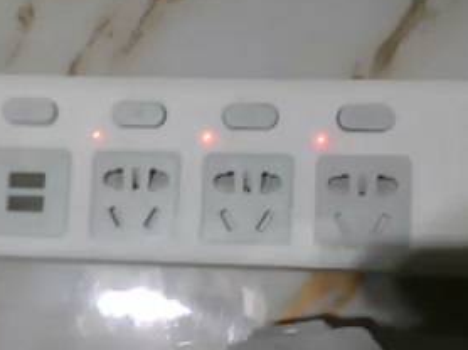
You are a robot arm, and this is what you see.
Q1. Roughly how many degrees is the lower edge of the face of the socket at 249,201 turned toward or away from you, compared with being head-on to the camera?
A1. toward by 5°

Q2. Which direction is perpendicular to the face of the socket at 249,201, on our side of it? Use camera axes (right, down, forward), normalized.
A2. (-0.01, -0.13, -0.99)

